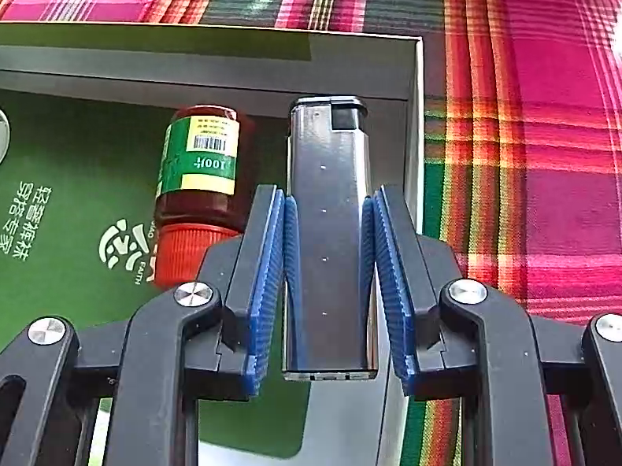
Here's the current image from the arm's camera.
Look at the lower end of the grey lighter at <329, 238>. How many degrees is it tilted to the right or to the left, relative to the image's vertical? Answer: 0°
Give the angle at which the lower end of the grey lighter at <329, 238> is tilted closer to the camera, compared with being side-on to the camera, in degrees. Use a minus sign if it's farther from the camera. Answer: 19
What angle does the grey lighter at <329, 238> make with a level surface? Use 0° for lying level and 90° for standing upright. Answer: 2°
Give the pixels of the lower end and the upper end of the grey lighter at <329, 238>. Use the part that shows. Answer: <330, 379> and <327, 96>
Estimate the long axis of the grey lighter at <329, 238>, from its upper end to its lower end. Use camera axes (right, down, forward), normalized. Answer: (-0.01, 0.95, -0.32)
